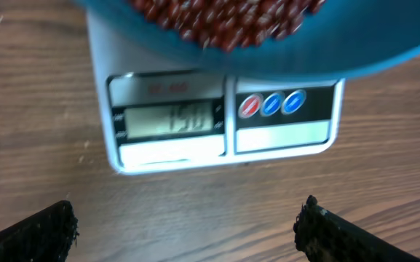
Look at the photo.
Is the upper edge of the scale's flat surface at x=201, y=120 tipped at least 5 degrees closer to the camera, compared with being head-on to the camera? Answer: yes
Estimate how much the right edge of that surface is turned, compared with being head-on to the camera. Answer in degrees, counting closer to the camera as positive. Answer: -10
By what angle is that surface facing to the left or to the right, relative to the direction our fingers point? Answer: right by 8 degrees
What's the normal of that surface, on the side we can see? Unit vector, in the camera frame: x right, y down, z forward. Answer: x=0.21, y=0.28, z=-0.94
